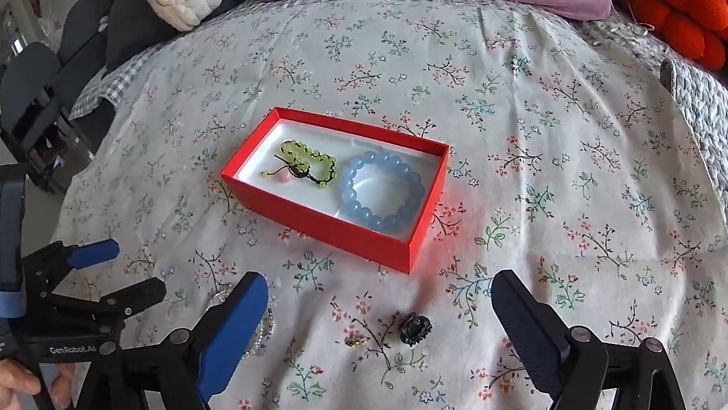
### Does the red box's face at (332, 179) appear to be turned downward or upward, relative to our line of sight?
up

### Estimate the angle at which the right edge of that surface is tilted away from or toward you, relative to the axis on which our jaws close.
toward by 8°

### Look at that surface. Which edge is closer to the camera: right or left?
right

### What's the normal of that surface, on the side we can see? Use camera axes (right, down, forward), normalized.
x=-0.18, y=-0.49, z=-0.85

